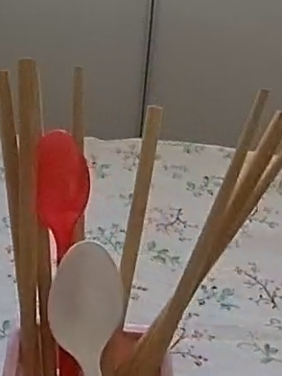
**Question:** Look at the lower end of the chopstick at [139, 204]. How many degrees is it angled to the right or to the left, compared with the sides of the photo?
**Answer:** Left by 10 deg.

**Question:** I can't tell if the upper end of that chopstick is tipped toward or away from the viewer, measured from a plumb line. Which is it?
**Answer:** Away.

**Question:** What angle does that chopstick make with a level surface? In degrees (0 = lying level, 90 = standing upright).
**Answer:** 55 deg.

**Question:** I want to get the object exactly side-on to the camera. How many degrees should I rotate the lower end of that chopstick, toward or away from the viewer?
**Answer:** Turn it away from the viewer by 5 deg.

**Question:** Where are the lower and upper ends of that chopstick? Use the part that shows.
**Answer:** [120, 303] and [155, 105]

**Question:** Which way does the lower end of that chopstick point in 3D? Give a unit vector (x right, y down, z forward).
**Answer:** x=-0.18, y=0.98, z=-0.12

